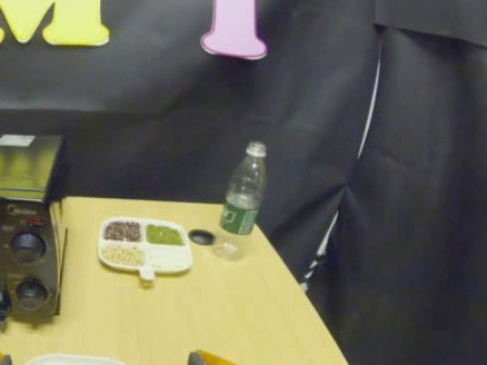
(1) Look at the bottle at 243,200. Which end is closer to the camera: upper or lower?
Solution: Upper.
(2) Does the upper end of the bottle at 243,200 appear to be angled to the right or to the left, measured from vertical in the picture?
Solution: Right.
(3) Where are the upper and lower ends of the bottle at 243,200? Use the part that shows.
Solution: 258,141 and 226,259
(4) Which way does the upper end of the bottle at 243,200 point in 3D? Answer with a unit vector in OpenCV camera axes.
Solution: x=0.23, y=-0.95, z=-0.22
